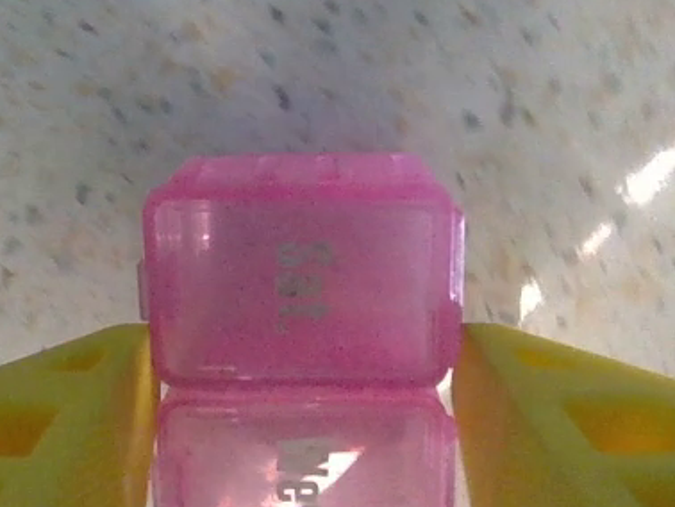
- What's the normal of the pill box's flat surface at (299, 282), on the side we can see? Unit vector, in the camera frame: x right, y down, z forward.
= [0.07, 0.22, -0.97]
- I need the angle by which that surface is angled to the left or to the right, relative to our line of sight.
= Right by 1°.
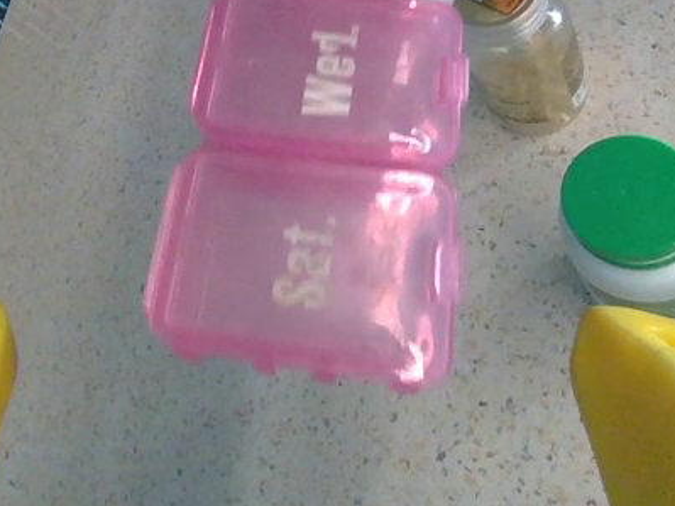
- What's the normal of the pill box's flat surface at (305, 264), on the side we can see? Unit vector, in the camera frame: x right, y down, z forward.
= [0.07, -0.25, -0.97]
